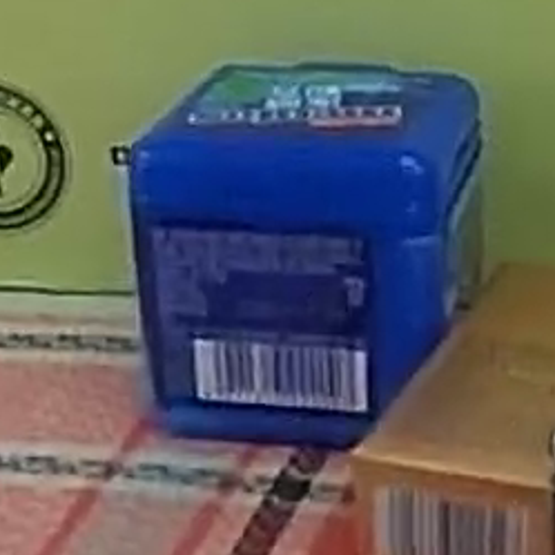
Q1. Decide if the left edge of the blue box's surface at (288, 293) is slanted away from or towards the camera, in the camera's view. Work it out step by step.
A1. Normal (right, down, forward): (-0.25, 0.37, -0.90)
Result: Away from the camera

